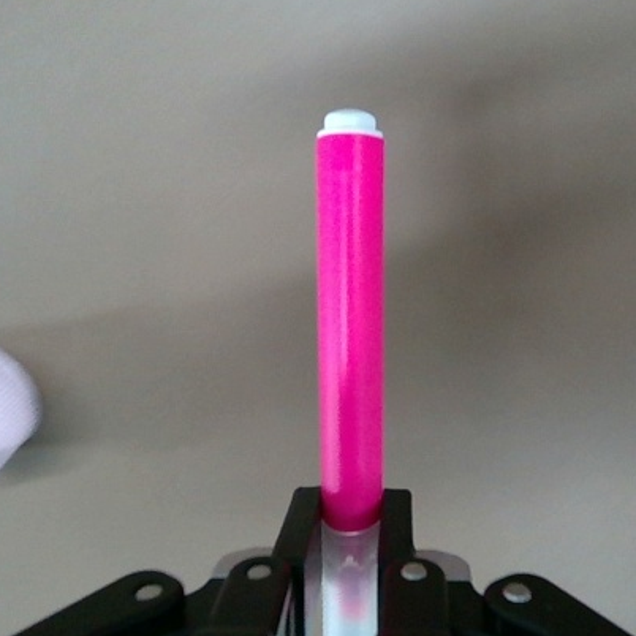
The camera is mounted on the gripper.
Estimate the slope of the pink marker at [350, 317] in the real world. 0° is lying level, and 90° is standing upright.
20°.

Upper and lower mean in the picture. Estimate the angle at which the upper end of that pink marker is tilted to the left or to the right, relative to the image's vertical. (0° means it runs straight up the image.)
0°.

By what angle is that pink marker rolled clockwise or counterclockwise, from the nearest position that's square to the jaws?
CW by 2°.

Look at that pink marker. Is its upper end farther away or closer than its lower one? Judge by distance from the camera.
Closer.

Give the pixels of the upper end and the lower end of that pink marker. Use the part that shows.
[351, 110] and [350, 531]

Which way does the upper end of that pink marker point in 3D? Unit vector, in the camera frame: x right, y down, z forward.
(-0.01, -0.98, -0.19)

